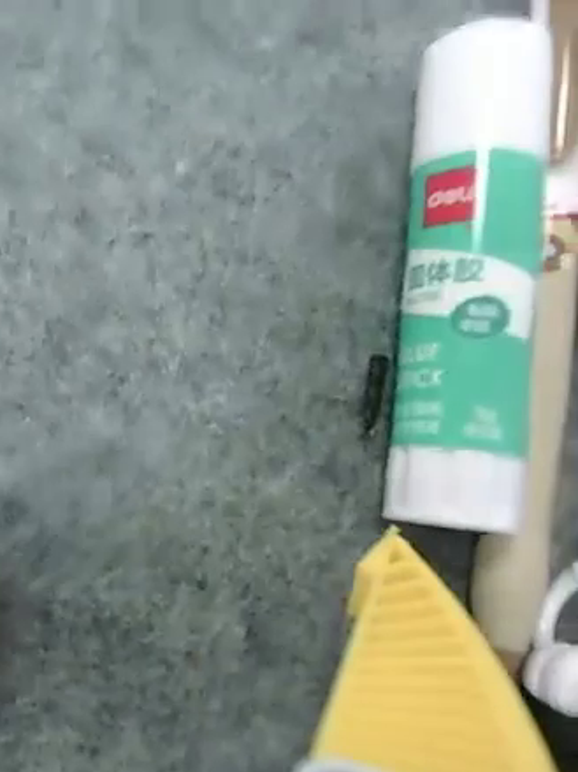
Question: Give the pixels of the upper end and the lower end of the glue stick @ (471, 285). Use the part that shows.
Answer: (488, 18) and (452, 529)

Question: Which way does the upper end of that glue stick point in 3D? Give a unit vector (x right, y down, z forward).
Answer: [0.08, -0.99, 0.12]

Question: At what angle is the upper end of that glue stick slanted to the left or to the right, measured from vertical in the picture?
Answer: 4° right

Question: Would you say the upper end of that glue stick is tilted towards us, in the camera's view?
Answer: no

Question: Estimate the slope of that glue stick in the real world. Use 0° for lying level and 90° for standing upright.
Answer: 0°

